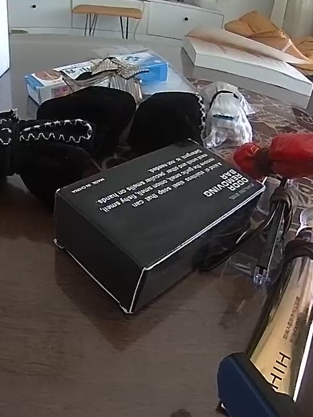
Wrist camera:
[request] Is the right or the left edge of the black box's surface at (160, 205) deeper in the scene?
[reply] The right edge.
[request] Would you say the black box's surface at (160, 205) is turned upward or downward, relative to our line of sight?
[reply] Upward.
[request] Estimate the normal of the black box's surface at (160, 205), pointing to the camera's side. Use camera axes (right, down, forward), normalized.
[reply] [0.21, -0.76, -0.62]
